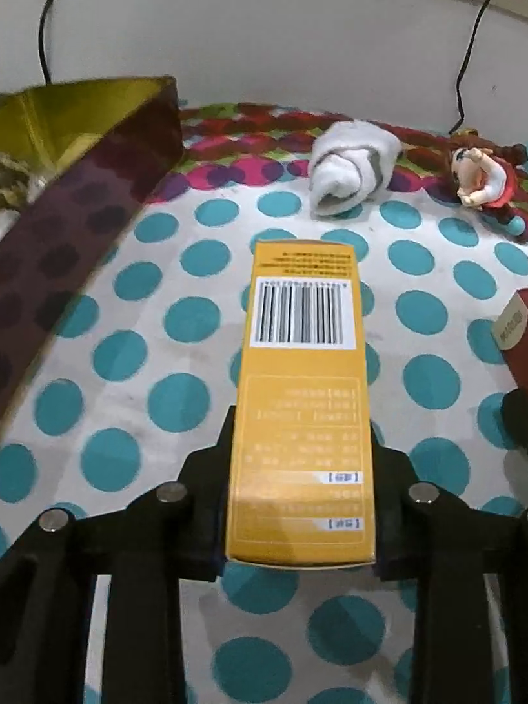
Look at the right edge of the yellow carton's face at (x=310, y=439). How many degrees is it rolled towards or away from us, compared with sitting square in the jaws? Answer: 1° towards.
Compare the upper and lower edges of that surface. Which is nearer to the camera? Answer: Lower.
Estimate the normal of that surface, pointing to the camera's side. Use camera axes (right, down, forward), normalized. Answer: [-0.07, -0.51, -0.86]
